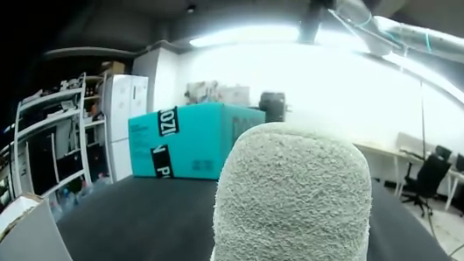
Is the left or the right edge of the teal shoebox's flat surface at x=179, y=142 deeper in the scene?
Left.
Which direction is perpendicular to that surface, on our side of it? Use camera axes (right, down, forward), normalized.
x=-0.35, y=0.06, z=-0.94
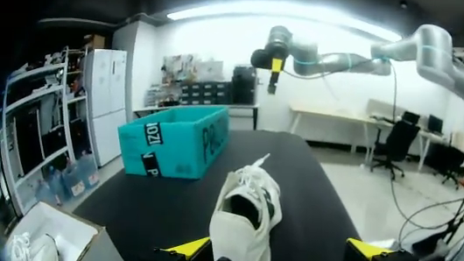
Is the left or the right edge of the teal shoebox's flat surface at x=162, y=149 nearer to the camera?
Right.
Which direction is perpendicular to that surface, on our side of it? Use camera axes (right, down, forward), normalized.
x=-0.18, y=0.23, z=-0.96
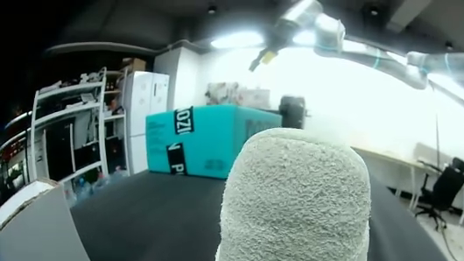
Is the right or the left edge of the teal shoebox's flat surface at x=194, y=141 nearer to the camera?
Right.
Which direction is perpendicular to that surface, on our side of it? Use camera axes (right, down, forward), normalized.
x=-0.44, y=0.04, z=-0.90
